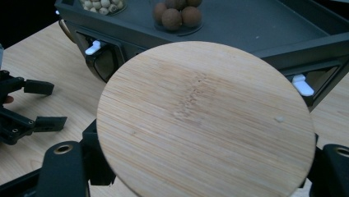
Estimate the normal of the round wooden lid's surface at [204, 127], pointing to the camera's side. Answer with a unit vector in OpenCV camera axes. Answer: (-0.01, -0.59, -0.81)
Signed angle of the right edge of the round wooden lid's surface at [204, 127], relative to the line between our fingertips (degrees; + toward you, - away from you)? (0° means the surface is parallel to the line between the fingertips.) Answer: 1
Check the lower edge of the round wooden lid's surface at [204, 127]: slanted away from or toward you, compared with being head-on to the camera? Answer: Toward.
